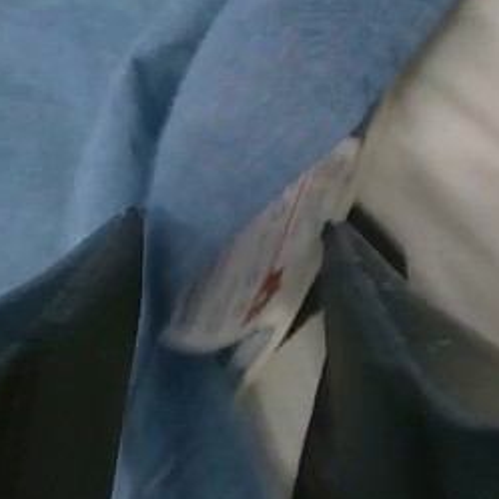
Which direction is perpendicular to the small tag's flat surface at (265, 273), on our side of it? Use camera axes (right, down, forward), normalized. x=0.59, y=0.58, z=-0.57
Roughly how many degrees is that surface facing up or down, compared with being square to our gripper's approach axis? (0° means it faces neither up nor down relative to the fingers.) 12 degrees up.
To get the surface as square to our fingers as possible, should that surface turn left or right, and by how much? Turn it 38 degrees left.
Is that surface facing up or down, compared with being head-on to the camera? Down.
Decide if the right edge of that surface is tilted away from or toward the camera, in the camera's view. Away from the camera.
